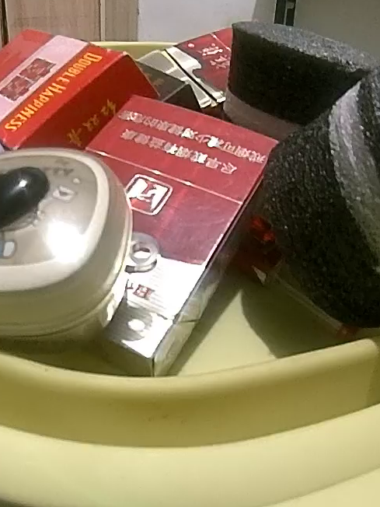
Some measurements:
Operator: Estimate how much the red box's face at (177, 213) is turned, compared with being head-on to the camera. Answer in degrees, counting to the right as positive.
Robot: -2
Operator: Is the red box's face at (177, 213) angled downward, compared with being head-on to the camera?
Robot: no
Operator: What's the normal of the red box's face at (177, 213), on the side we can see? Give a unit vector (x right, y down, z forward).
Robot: x=0.00, y=-0.57, z=-0.82
